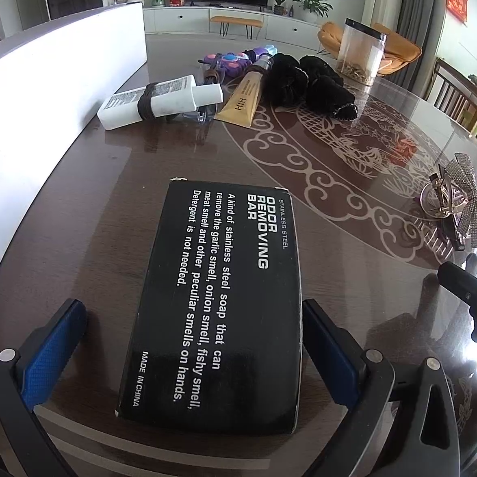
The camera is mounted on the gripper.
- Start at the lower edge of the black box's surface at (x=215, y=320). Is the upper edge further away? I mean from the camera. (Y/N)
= Y
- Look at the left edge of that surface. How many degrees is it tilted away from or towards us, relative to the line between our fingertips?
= Away by 3 degrees.
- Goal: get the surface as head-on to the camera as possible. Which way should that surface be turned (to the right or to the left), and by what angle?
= Turn it left by 4 degrees.
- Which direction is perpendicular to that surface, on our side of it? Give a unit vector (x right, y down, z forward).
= [0.14, -0.50, -0.85]
